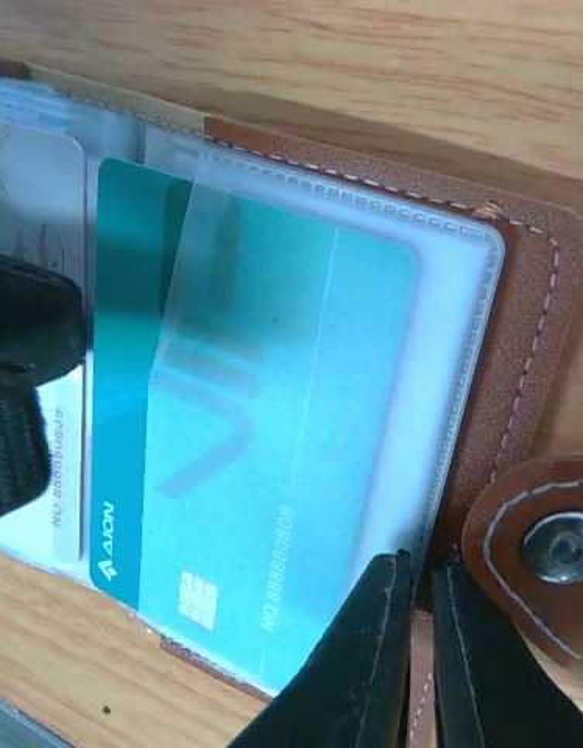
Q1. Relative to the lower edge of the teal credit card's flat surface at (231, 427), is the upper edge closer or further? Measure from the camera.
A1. Closer

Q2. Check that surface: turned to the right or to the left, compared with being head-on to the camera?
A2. Left

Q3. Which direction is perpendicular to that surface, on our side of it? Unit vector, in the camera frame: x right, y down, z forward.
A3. [-0.52, 0.25, -0.81]

